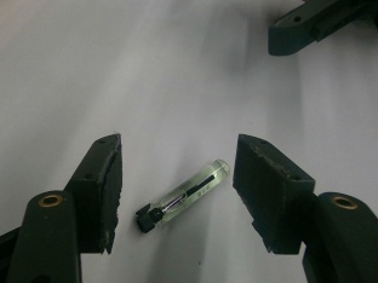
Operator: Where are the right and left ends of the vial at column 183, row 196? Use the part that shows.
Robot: column 228, row 165 and column 138, row 226
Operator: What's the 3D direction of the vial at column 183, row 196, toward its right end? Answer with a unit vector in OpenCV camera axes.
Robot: x=0.74, y=-0.43, z=0.51
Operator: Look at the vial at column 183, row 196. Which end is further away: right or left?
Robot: the right end
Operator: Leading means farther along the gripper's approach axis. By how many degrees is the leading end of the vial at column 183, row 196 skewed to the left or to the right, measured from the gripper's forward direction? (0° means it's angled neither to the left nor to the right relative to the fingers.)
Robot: to the right by 57°
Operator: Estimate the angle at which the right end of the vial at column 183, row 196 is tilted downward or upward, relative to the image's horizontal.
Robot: upward by 34°
